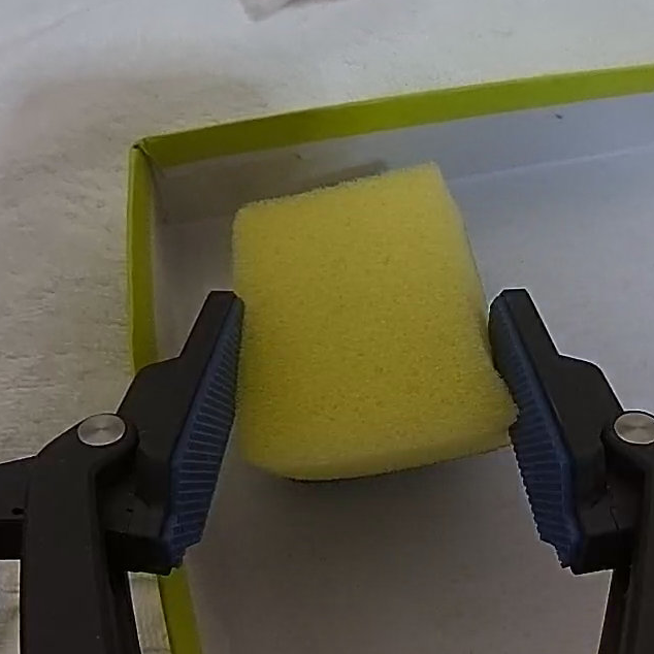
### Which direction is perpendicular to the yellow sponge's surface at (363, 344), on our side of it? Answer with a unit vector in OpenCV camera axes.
(-0.20, -0.41, -0.89)

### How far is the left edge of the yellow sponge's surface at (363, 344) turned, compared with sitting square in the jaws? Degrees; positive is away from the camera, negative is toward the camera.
9

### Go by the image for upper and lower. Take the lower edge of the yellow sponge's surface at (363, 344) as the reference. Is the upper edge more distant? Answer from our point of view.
yes

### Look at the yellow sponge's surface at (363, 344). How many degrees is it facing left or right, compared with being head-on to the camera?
left by 9°

